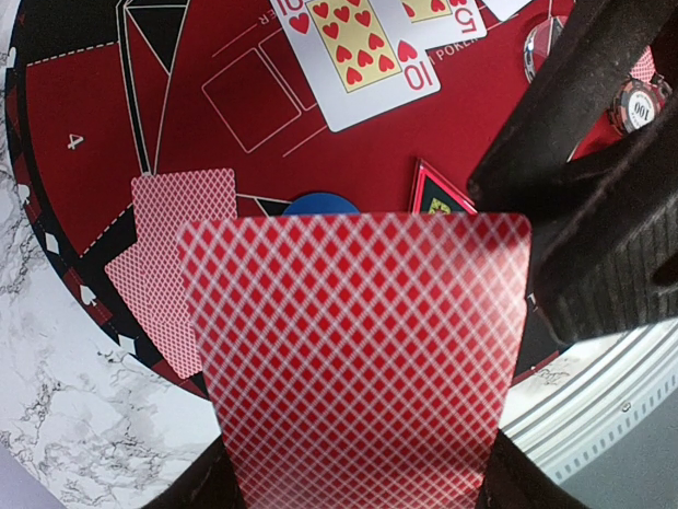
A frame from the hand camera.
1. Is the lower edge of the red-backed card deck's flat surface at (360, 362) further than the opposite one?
Yes
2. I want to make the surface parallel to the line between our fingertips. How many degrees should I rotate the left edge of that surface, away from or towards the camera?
Turn it away from the camera by 1 degree
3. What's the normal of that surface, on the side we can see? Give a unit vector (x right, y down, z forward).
[-0.04, 0.27, -0.96]
